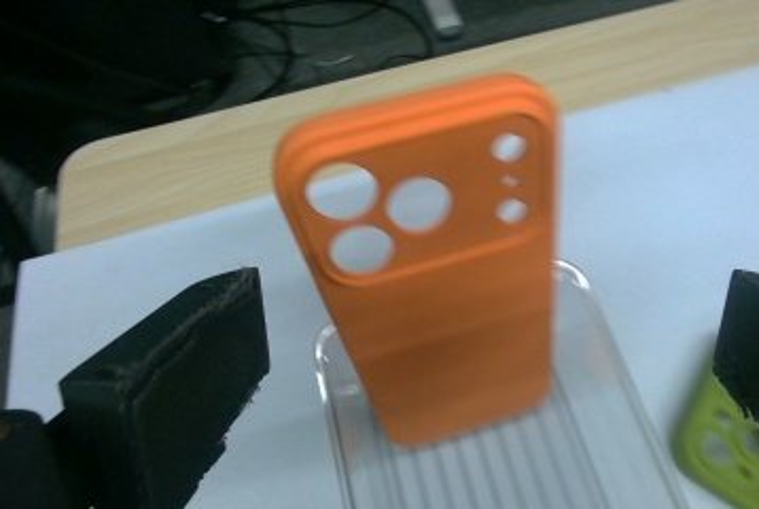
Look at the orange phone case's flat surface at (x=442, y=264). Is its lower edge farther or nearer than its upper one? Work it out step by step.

Normal (right, down, forward): [0.11, 0.64, -0.76]
Result: farther

